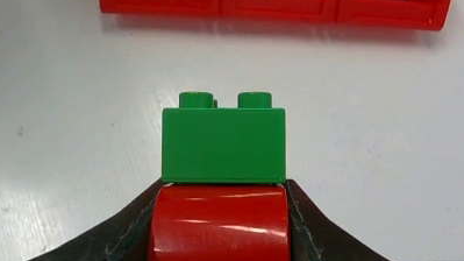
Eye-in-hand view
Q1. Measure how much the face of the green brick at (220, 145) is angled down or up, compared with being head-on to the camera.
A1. 1 deg up

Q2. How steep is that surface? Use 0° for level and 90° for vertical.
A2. 23 deg

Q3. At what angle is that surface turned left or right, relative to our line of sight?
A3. 3 deg left

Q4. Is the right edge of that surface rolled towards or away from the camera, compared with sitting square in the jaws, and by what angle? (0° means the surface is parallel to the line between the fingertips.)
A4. 0 deg

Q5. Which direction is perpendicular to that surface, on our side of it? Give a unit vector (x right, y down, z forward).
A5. x=-0.03, y=-0.05, z=-1.00

